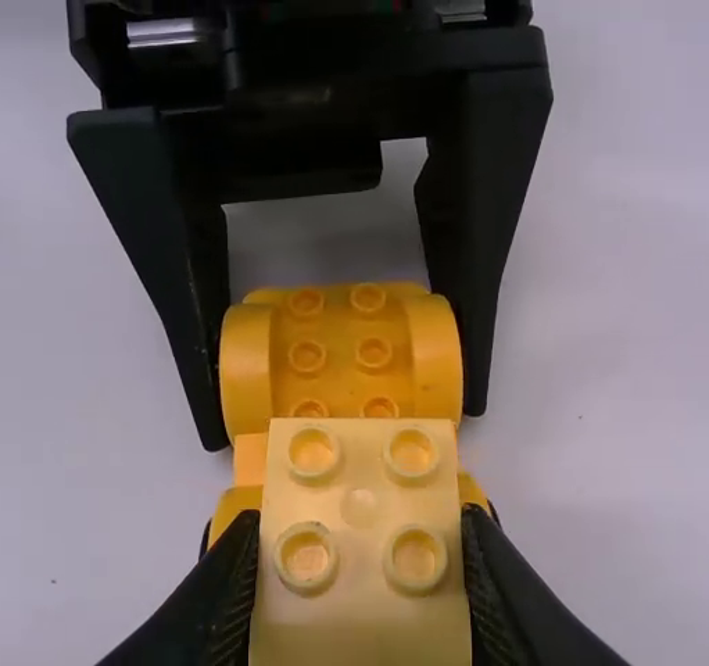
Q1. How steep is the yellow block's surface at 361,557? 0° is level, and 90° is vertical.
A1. 1°

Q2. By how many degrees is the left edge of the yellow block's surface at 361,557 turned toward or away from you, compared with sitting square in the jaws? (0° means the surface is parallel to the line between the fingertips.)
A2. away by 2°

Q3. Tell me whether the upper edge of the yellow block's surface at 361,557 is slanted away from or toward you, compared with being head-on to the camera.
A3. away

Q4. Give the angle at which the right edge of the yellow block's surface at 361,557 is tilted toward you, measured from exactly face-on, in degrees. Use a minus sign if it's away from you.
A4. 2

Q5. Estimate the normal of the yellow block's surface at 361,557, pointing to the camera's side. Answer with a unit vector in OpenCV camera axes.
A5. x=-0.05, y=-0.52, z=-0.85

